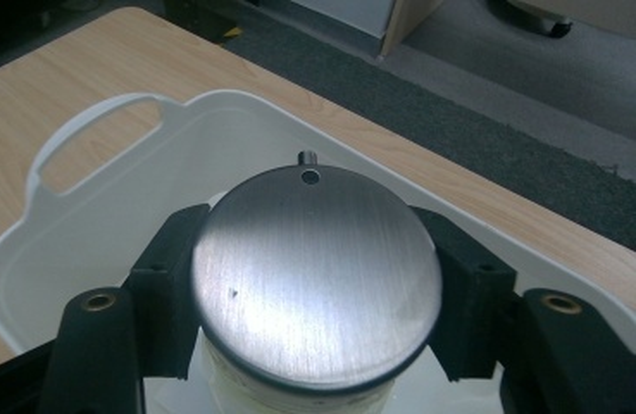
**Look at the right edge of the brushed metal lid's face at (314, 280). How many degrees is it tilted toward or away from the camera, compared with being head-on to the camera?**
6 degrees away from the camera.

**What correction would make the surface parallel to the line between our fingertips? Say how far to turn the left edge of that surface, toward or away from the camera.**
Turn it 1 degree toward the camera.

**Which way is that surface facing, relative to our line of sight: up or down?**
Up.

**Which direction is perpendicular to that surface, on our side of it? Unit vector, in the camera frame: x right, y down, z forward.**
x=0.09, y=-0.57, z=-0.82

